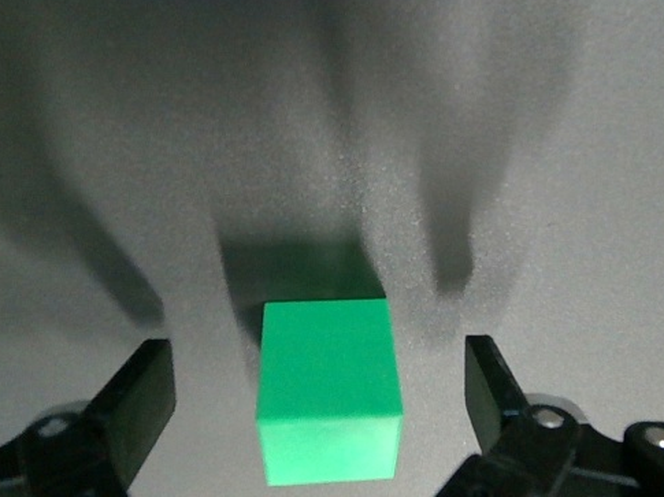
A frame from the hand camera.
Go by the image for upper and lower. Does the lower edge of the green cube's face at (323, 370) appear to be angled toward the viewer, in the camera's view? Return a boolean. True
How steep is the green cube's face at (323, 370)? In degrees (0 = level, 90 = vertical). 88°.
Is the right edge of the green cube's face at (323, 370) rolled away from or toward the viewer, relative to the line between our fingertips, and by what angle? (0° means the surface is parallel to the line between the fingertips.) Away from the viewer by 2°.
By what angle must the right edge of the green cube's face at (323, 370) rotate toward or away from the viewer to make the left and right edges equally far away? Turn it away from the viewer by 2°.
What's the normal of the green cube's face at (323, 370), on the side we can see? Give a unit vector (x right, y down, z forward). [-0.01, -0.67, -0.74]
